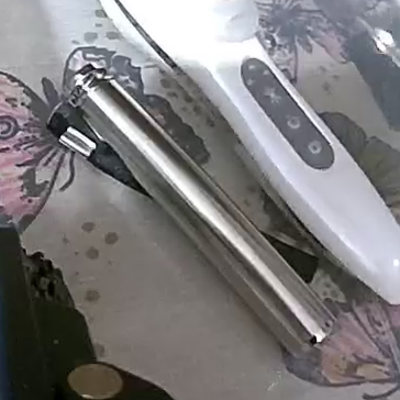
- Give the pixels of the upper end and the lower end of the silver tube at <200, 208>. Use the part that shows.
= <77, 73> and <317, 346>
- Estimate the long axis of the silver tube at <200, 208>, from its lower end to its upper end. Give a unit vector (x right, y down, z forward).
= x=-0.67, y=-0.74, z=0.08
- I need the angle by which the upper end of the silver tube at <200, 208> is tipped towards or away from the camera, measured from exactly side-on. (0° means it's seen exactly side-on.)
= 4° away from the camera
